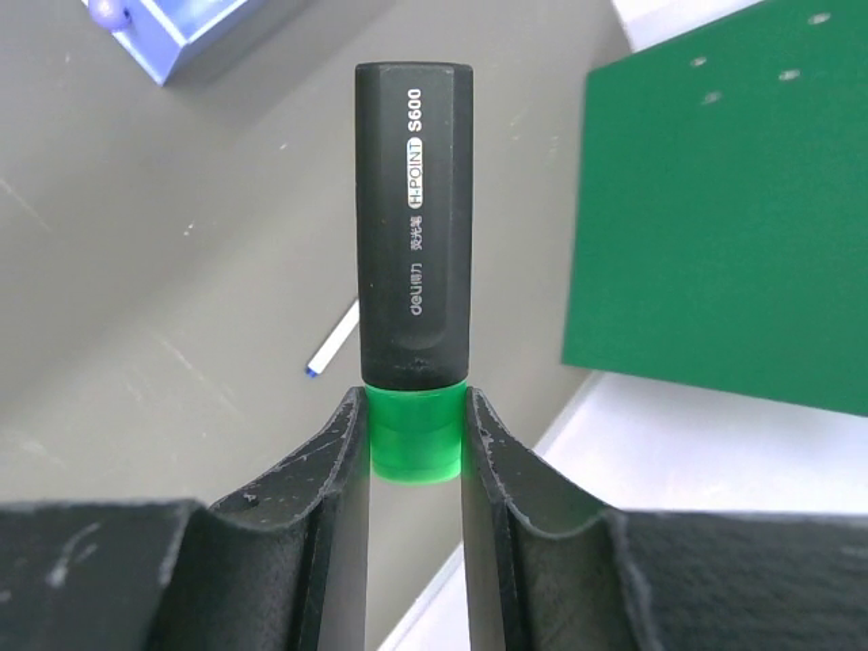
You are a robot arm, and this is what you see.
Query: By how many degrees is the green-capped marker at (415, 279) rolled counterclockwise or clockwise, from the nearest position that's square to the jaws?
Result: Clockwise by 2°.
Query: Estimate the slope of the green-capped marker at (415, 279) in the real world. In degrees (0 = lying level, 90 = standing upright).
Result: 12°.
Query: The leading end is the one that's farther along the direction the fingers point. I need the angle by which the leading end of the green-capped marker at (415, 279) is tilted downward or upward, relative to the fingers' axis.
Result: Upward by 59°.
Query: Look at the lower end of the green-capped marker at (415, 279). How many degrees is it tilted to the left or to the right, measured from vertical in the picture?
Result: To the left by 2°.
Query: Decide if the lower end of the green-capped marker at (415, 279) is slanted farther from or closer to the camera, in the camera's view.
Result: Farther from the camera.
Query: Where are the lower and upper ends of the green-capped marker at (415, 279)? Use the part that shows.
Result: (409, 482) and (422, 62)
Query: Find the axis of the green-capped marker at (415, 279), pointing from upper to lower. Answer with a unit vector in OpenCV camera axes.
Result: [-0.04, 0.95, 0.32]
